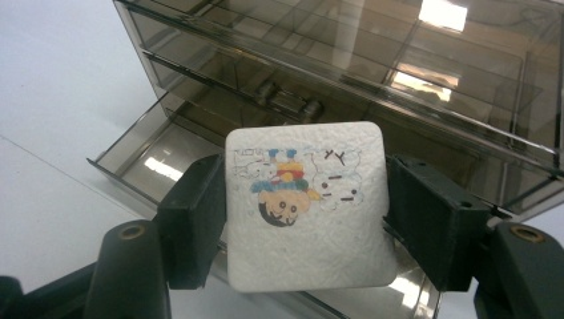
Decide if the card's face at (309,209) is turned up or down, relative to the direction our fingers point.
up
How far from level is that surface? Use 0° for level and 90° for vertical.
24 deg
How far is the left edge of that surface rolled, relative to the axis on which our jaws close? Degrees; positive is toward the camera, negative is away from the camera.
-2
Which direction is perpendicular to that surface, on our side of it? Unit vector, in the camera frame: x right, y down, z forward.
[-0.02, -0.16, -0.99]
